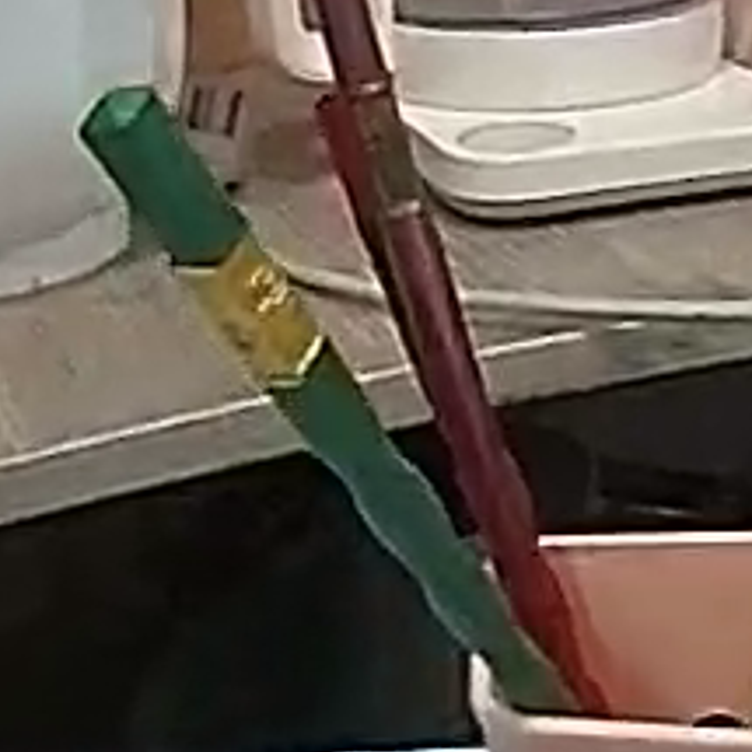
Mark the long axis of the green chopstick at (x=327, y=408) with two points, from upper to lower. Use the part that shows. (x=103, y=97) and (x=554, y=721)
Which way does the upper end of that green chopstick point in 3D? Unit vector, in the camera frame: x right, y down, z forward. [-0.46, -0.67, -0.59]
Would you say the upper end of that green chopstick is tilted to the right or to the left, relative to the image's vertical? To the left.
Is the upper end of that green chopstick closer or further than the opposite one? Closer.
